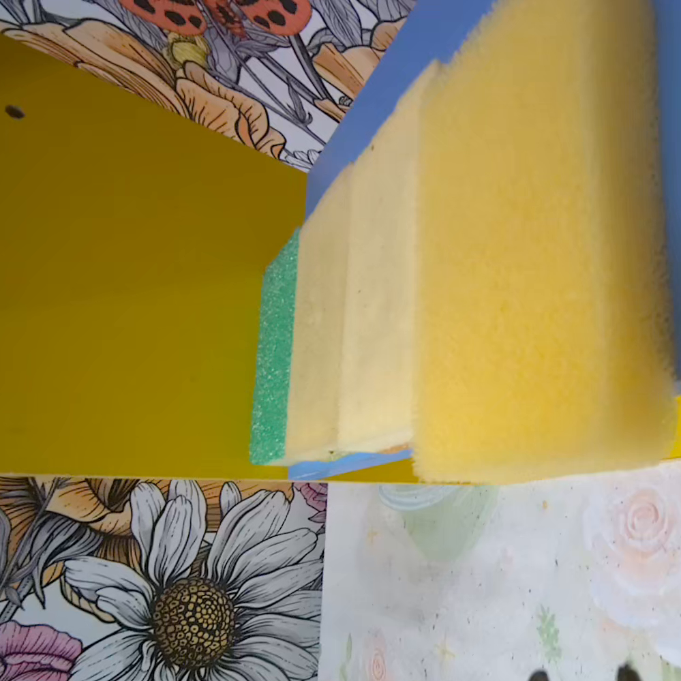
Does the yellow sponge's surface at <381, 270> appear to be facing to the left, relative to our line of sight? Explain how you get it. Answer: Normal (right, down, forward): (-0.94, -0.17, -0.30)
Result: yes
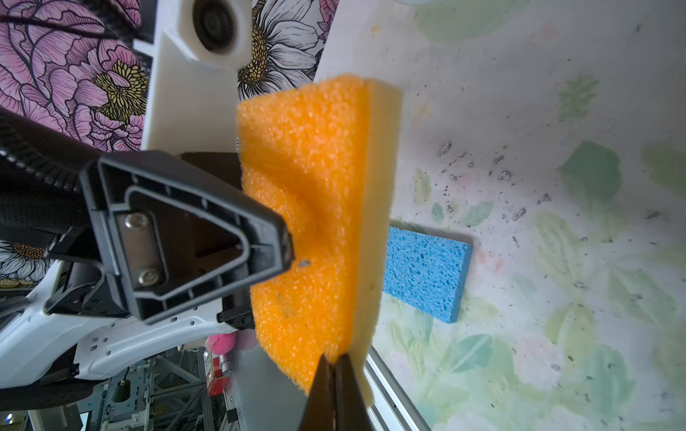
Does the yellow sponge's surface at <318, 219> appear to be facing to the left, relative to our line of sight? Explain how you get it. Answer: Normal (right, down, forward): (-0.60, 0.11, -0.79)
Result: yes
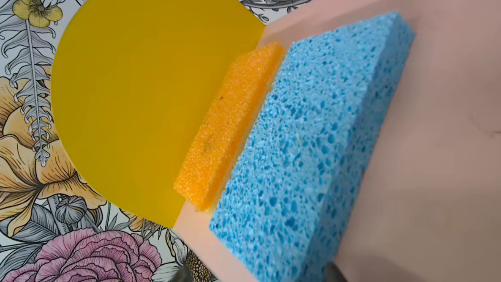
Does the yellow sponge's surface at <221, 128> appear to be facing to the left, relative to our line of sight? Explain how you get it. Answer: Normal (right, down, forward): (-0.78, -0.41, -0.48)
Result: yes
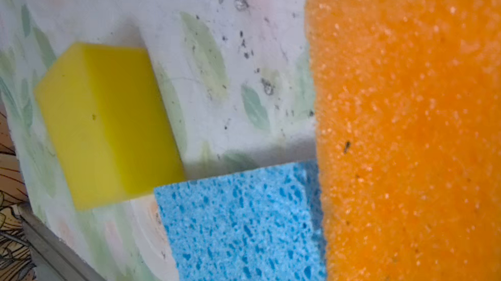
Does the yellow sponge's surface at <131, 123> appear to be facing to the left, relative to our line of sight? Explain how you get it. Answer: Normal (right, down, forward): (0.43, -0.13, -0.89)
Result: no
